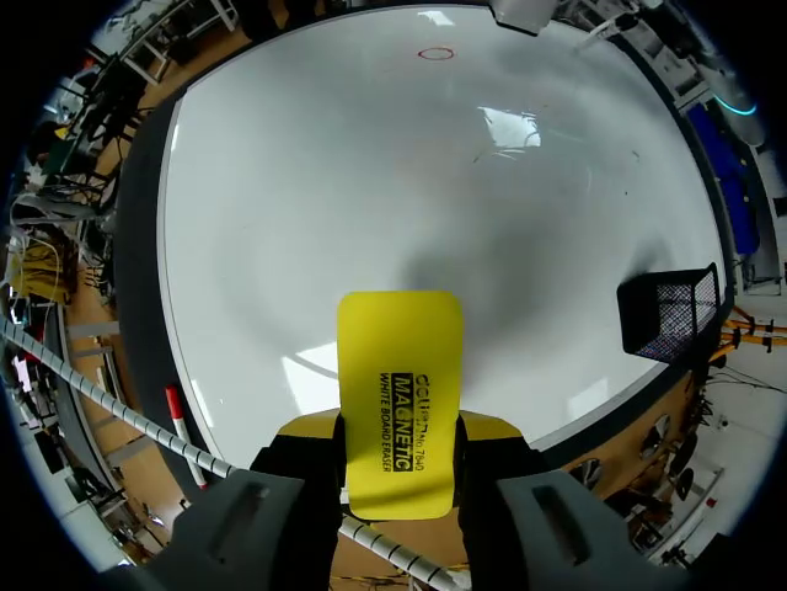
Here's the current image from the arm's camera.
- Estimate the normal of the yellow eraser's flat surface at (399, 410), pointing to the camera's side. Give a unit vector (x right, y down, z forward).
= x=-0.03, y=-0.13, z=-0.99
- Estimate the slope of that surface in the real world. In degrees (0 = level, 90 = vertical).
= 7 degrees
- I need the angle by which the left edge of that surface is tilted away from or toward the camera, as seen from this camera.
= 1 degree away from the camera
